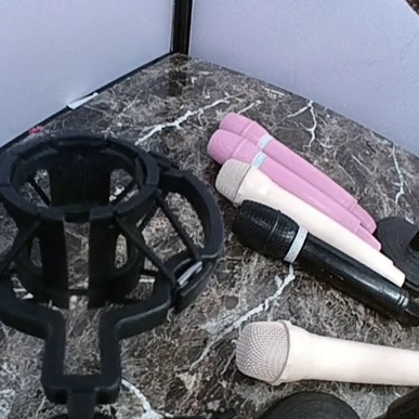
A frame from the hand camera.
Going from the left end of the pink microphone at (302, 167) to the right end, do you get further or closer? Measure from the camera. Closer.
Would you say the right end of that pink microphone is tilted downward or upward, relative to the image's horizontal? Downward.
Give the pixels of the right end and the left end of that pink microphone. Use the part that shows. (376, 227) and (224, 115)
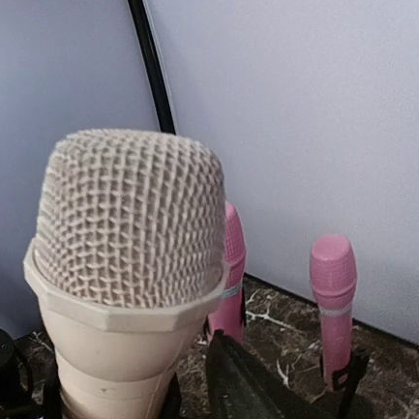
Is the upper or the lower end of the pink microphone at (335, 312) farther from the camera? The lower end.
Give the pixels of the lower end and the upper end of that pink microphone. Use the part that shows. (334, 390) and (329, 234)
